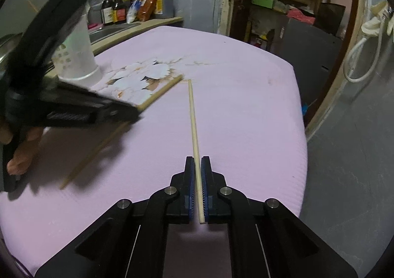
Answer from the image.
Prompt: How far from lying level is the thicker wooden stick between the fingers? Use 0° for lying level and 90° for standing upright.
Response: 3 degrees.

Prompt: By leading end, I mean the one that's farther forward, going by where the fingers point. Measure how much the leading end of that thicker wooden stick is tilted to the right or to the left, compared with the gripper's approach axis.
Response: To the left by 4 degrees.

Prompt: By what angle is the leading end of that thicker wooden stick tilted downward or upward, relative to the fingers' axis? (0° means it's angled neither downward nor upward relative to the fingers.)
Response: Upward by 30 degrees.

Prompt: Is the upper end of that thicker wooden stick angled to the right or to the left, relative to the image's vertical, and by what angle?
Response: To the left by 5 degrees.

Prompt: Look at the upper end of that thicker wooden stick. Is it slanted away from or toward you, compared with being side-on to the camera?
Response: Away from me.

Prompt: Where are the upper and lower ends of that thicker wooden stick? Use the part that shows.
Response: <190, 79> and <201, 223>

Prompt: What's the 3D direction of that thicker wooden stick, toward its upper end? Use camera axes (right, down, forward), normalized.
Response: x=-0.07, y=-0.78, z=0.62

